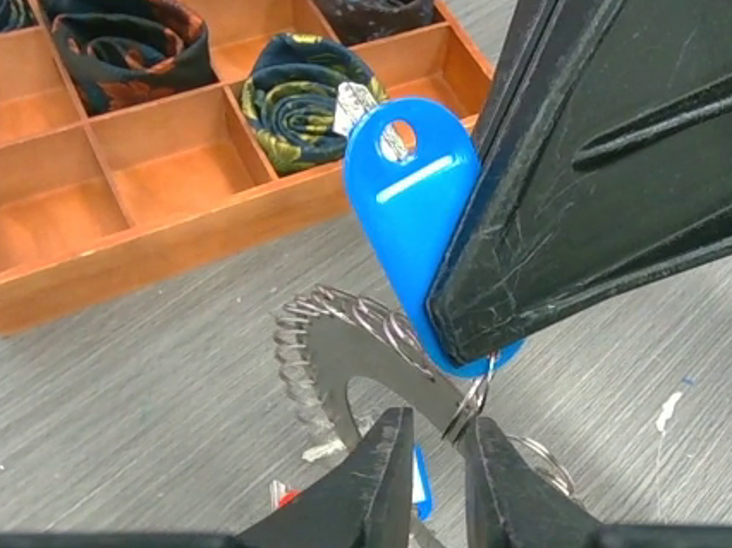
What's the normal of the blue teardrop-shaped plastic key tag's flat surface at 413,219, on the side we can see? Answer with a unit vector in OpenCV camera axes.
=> x=0.27, y=0.19, z=-0.94
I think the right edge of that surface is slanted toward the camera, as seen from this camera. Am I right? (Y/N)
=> N
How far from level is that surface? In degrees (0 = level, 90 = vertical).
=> 44 degrees
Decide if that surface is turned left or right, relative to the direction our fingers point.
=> right
